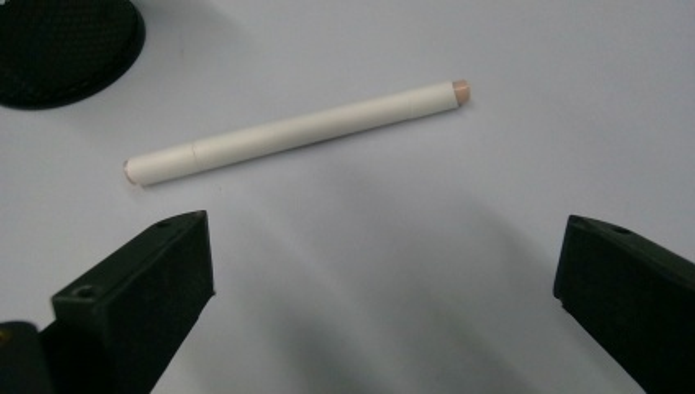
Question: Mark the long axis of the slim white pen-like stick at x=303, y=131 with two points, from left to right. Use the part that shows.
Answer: x=126, y=175 and x=469, y=90

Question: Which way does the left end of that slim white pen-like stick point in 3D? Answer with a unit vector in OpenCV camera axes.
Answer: x=-0.96, y=0.26, z=-0.09

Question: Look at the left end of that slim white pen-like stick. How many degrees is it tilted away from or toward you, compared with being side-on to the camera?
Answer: 1° toward.

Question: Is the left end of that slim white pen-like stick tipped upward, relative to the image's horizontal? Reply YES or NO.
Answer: NO

